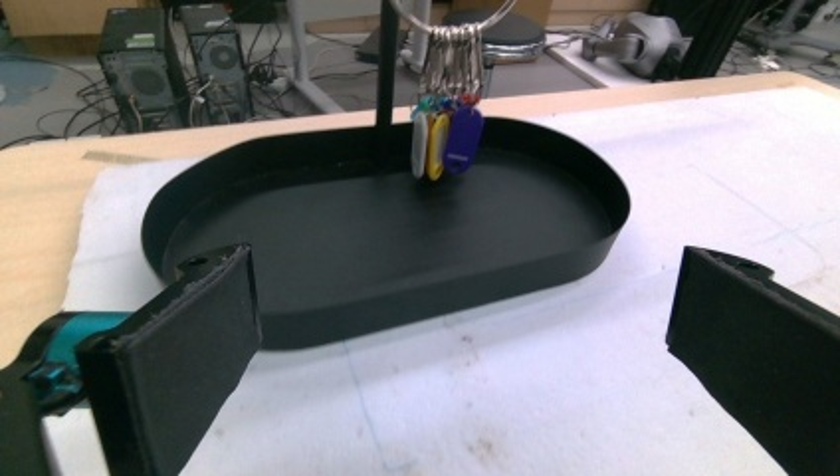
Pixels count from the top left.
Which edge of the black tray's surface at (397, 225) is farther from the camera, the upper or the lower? the upper edge
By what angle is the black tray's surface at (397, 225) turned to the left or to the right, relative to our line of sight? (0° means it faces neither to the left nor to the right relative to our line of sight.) 5 degrees to the right
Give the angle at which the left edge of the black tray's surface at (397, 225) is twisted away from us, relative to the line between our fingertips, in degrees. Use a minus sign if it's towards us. -5
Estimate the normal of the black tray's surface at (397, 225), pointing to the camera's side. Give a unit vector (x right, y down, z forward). x=0.10, y=-0.72, z=-0.69
